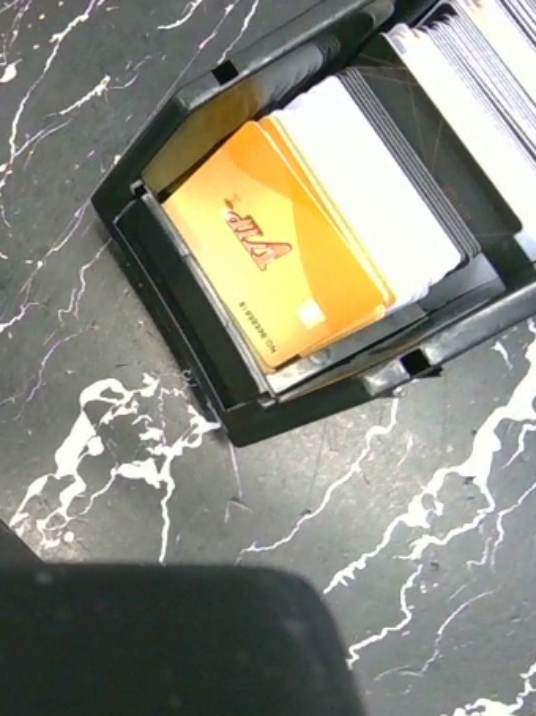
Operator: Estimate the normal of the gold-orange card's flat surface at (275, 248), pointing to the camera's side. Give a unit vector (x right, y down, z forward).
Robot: (-0.23, 0.10, -0.97)
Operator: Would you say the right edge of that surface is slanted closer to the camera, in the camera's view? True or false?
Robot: true
